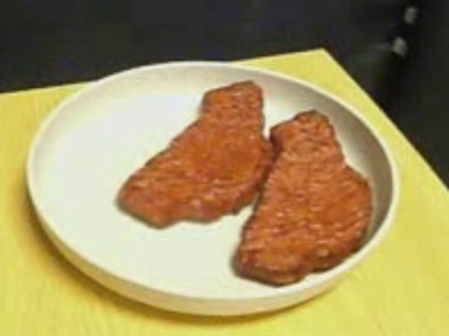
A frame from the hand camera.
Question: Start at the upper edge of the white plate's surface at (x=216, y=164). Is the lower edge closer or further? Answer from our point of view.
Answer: Closer

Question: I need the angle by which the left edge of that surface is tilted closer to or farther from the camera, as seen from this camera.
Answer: 1° farther from the camera

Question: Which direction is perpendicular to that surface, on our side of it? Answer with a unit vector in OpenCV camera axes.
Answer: [0.00, -0.73, -0.69]

